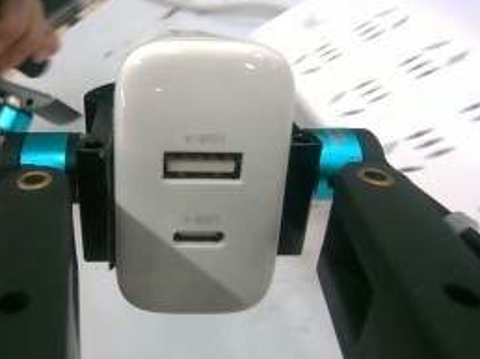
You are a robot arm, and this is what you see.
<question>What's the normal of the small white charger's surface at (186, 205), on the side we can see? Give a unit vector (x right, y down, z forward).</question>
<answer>[0.19, 0.34, -0.92]</answer>
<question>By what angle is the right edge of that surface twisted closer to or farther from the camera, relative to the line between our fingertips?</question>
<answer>Closer by 2 degrees.</answer>
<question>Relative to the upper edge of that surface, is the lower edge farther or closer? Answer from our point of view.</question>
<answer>Farther.</answer>
